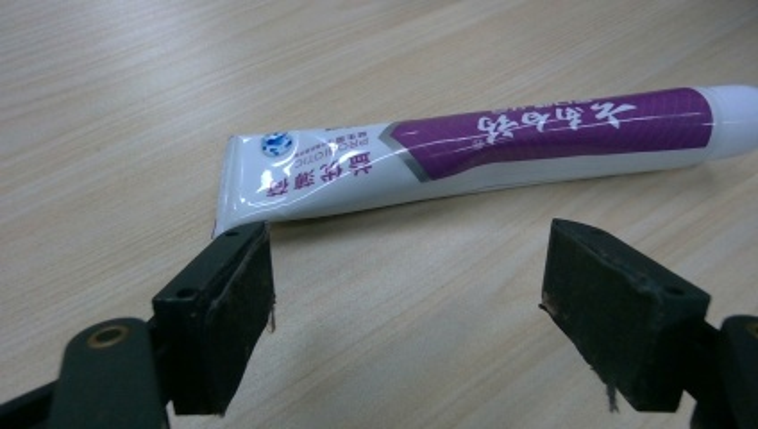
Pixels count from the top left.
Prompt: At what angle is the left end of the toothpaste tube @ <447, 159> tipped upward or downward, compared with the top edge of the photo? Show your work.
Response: Ends: left <207, 192>; right <757, 115>
Result: Downward by 8 degrees.

